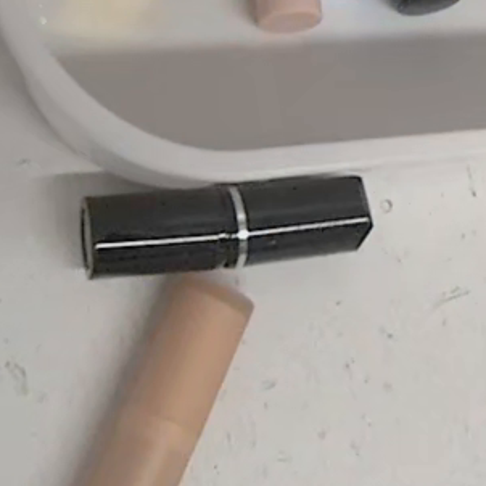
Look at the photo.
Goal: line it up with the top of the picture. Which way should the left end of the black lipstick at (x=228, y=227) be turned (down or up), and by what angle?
turn it 8 degrees up
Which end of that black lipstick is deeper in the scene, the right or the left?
right
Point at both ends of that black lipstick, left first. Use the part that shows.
(x=80, y=247) and (x=371, y=207)
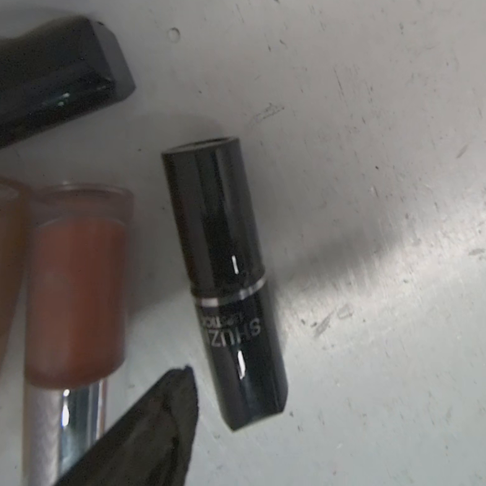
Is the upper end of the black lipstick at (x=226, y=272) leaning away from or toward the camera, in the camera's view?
toward
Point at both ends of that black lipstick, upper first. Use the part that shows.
(x=197, y=141) and (x=260, y=421)
